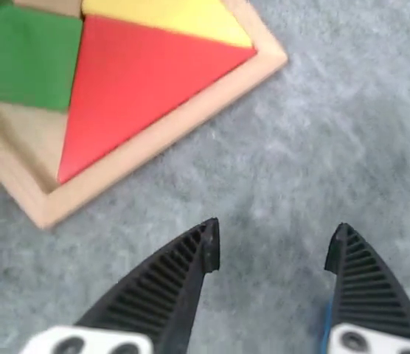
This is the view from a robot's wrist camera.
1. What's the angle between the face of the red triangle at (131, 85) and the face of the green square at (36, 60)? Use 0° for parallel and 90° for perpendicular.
2°
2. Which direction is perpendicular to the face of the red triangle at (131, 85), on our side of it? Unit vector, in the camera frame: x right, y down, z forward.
[0.04, -0.03, -1.00]
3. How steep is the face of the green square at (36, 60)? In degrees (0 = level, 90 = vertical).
3°
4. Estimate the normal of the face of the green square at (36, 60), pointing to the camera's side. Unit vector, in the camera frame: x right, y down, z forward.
[0.07, 0.00, -1.00]
